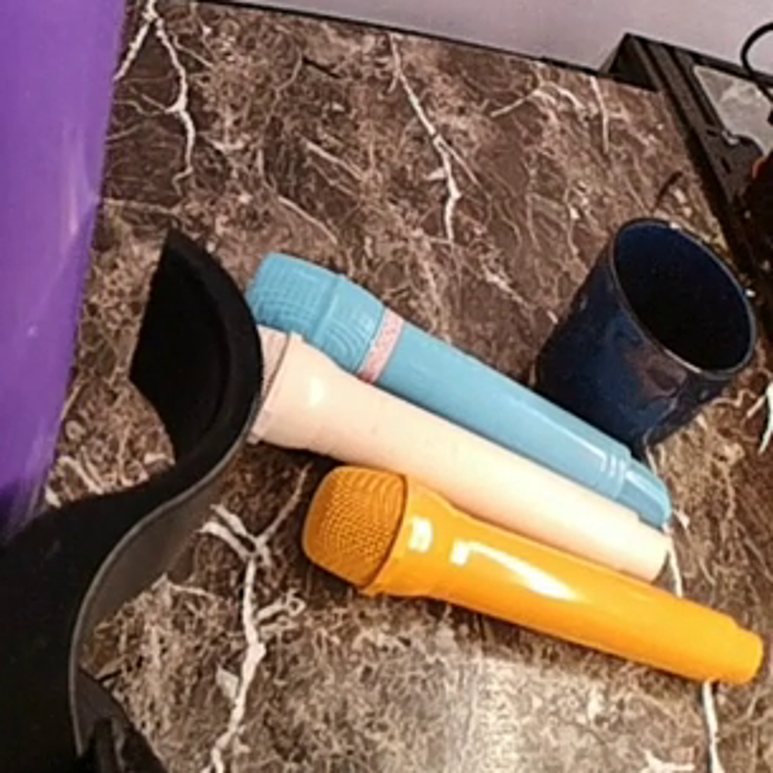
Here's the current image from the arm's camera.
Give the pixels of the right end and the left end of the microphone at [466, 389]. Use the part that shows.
[674, 508] and [254, 278]
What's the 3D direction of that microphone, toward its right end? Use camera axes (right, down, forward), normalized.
[0.88, 0.45, 0.16]
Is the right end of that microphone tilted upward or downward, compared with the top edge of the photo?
downward
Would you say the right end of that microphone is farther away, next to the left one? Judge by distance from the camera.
yes
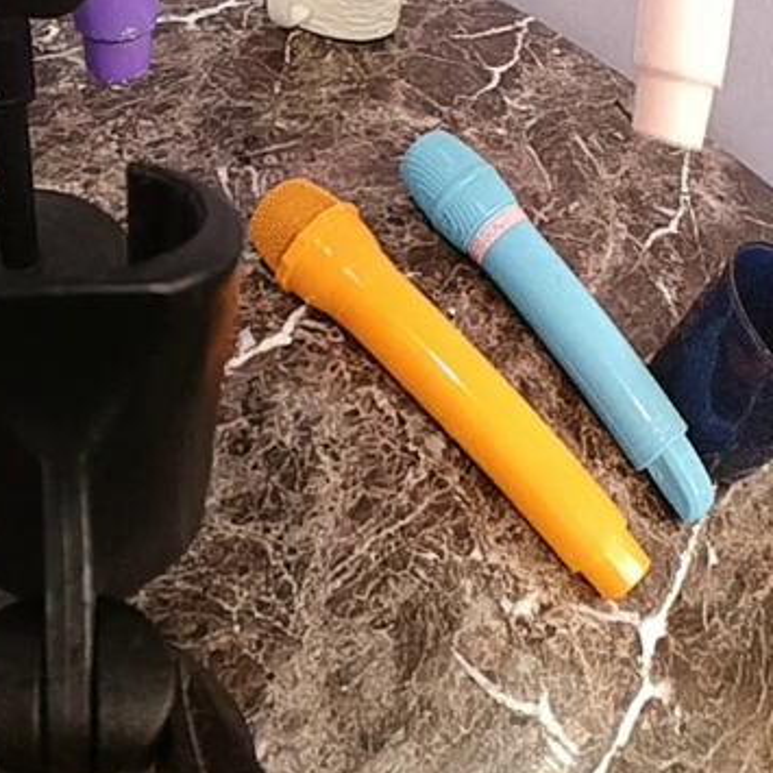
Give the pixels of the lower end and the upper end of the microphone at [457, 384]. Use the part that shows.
[634, 586] and [267, 197]
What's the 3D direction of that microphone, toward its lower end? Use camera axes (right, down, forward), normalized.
[0.69, 0.71, -0.11]
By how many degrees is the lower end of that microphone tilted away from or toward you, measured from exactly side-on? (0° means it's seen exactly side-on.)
3 degrees toward me
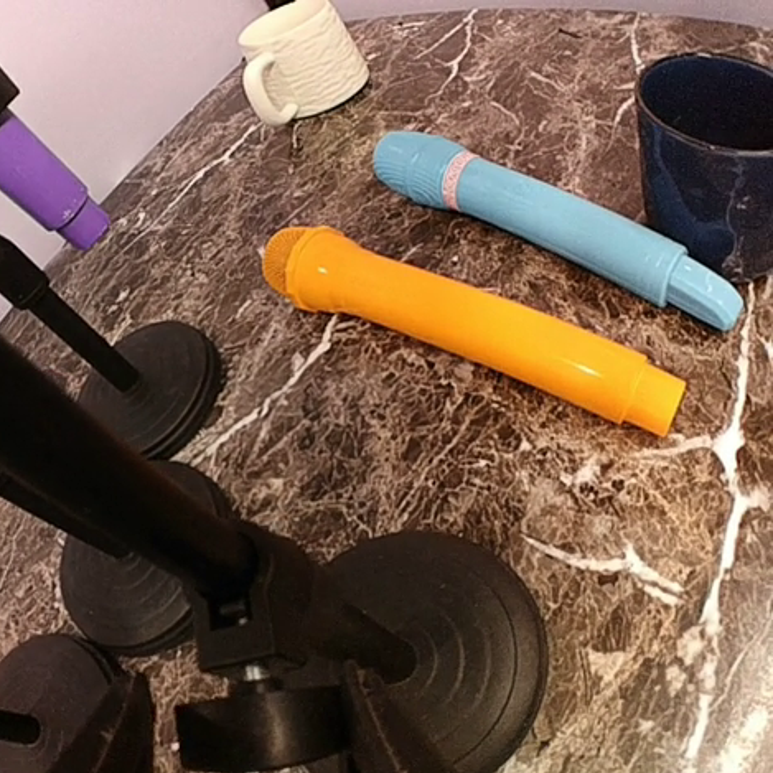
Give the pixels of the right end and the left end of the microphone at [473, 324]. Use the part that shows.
[675, 414] and [265, 250]
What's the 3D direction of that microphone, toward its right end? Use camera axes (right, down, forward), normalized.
[0.81, 0.39, -0.45]
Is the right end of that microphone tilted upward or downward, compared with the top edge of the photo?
downward
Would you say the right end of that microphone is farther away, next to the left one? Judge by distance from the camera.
no
